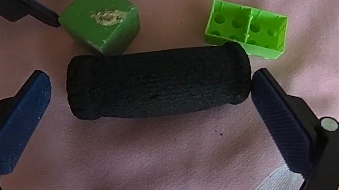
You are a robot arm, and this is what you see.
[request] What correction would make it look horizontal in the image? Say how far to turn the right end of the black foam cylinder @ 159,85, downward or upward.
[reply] Turn it 4° downward.
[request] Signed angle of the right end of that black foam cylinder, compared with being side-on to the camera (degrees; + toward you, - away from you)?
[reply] -1
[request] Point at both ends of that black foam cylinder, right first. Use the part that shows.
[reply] 251,74 and 66,87
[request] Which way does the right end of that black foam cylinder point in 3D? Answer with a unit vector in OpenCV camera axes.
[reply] (1.00, -0.08, 0.05)
